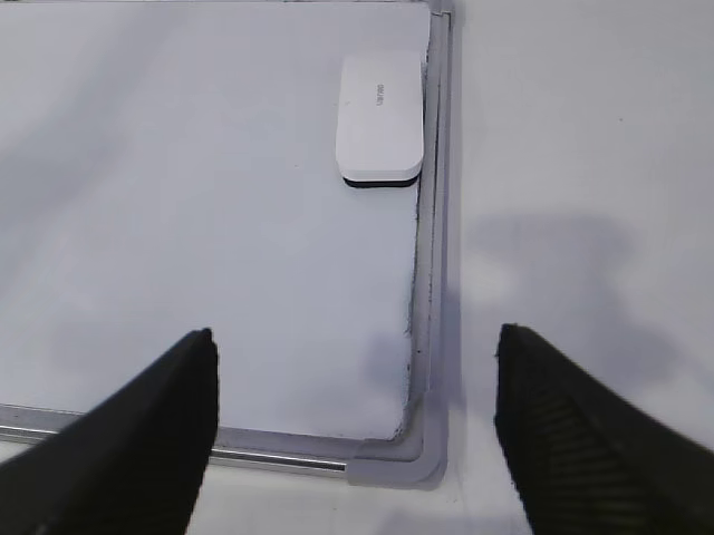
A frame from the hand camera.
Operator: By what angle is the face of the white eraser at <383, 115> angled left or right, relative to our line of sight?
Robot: 0°
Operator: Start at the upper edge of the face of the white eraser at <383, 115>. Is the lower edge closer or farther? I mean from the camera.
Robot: closer
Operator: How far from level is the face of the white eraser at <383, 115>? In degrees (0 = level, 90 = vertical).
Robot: 1°
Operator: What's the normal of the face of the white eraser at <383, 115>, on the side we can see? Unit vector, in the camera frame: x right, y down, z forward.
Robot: [-0.03, -0.54, -0.84]
